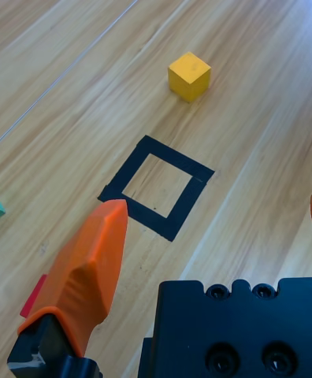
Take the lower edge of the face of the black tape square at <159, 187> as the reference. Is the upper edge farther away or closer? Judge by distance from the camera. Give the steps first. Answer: Normal (right, down, forward): x=-0.09, y=-0.39, z=-0.92
Result: farther away
